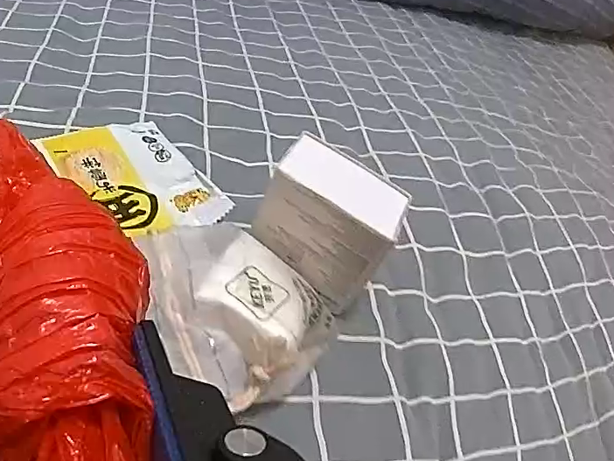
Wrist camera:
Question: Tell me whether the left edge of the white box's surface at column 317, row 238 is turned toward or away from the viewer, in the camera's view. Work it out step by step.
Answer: Normal (right, down, forward): x=-0.37, y=0.54, z=-0.75
Result: Away from the viewer.

